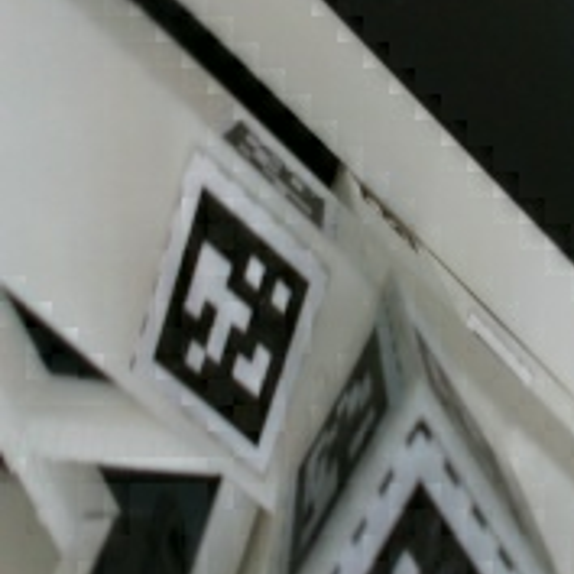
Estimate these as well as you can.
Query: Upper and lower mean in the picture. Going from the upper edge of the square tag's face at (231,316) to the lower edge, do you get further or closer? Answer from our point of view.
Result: Further.
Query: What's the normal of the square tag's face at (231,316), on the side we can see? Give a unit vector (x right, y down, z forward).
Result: (-0.05, 0.23, -0.97)
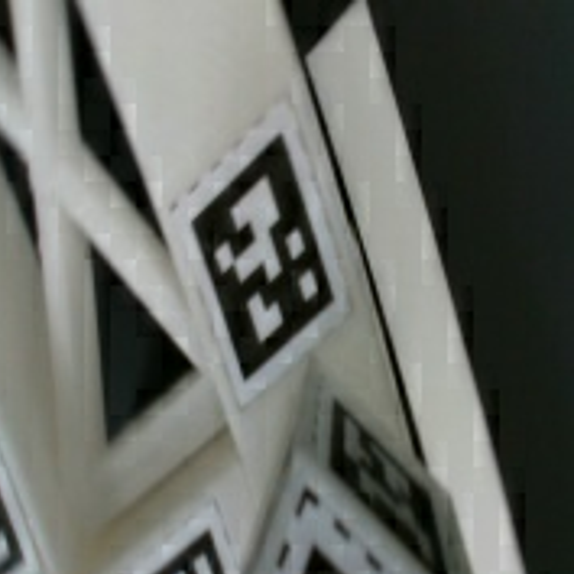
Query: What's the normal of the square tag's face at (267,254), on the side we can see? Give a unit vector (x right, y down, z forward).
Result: (-0.09, 0.17, -0.98)
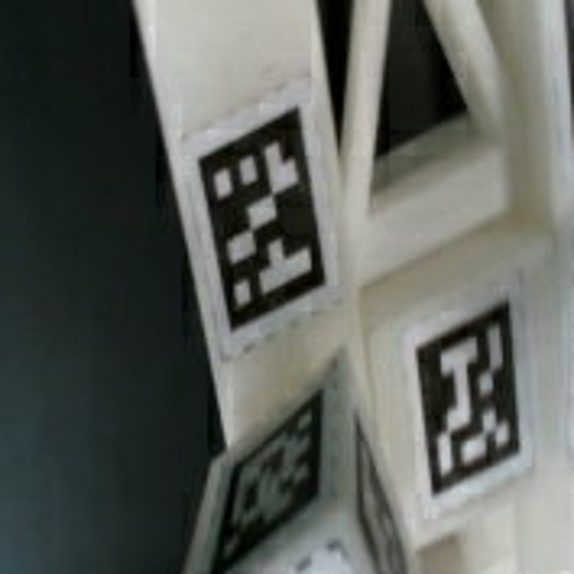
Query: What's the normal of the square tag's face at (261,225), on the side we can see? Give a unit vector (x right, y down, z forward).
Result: (0.09, 0.25, -0.96)
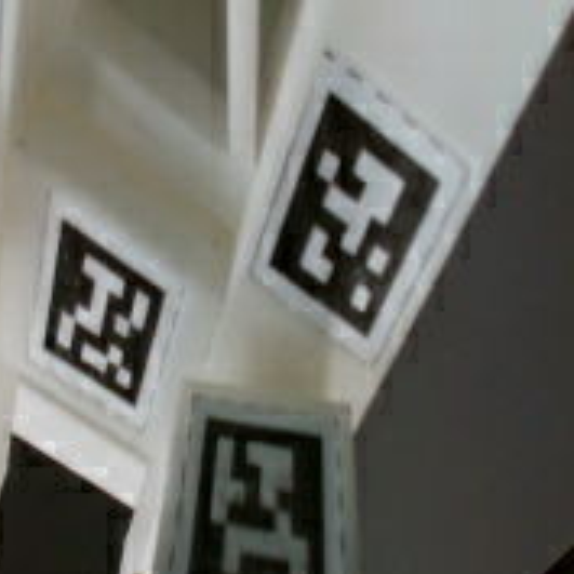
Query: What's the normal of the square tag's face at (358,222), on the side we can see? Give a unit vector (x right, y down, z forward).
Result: (-0.01, 0.59, -0.80)
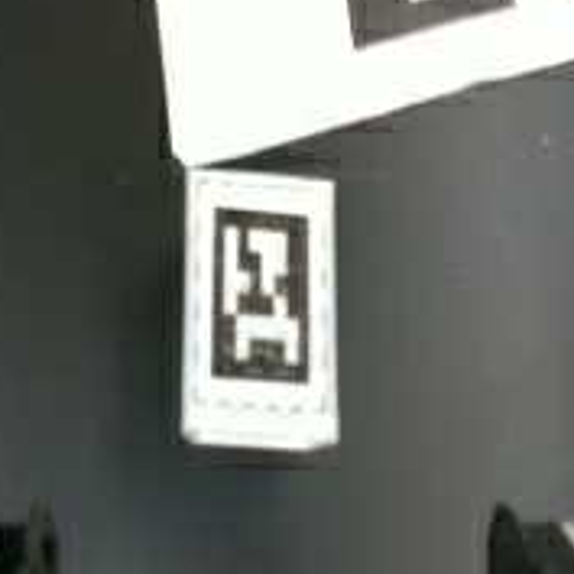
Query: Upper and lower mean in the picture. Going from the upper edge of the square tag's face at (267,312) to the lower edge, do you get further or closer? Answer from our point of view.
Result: Closer.
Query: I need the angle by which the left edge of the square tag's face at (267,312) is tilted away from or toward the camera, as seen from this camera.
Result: 6 degrees toward.
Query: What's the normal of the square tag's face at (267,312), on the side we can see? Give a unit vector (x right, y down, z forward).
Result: (0.15, -0.20, -0.97)
